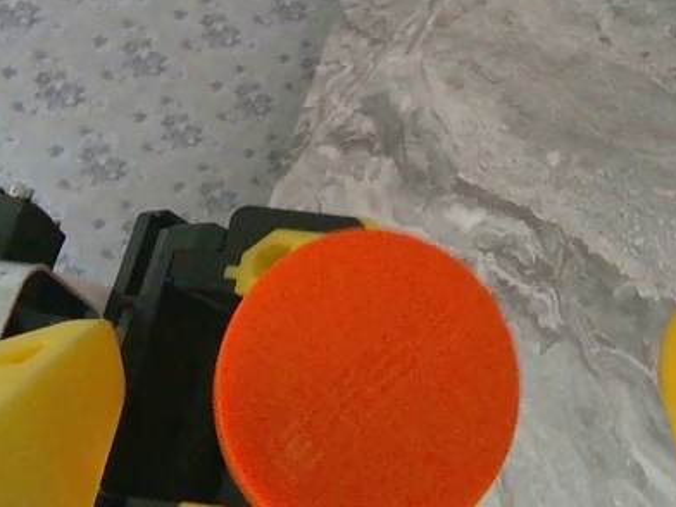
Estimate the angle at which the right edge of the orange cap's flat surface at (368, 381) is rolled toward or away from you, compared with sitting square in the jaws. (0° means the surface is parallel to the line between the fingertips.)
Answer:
Away by 8°
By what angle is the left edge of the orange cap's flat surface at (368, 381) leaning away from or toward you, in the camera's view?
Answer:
Toward by 6°
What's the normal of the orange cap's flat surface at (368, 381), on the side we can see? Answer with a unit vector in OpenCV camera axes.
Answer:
[0.06, -0.14, -0.99]
